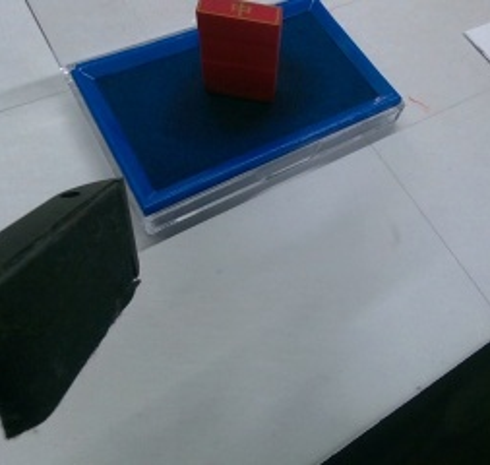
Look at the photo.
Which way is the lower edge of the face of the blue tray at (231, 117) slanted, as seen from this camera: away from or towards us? towards
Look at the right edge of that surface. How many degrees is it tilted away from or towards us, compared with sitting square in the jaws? 8° away
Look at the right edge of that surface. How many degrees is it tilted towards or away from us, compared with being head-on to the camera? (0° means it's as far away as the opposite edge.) 2° towards
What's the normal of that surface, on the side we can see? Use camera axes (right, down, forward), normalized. (-0.01, -0.41, -0.91)
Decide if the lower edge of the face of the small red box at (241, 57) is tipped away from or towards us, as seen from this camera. away
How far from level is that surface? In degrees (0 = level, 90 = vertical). 84°
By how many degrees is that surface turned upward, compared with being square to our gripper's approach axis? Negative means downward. -41
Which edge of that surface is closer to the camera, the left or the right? right
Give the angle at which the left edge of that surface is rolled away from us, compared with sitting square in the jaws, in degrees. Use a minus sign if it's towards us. 4
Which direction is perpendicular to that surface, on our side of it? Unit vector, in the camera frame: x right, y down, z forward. (-0.16, 0.85, -0.50)
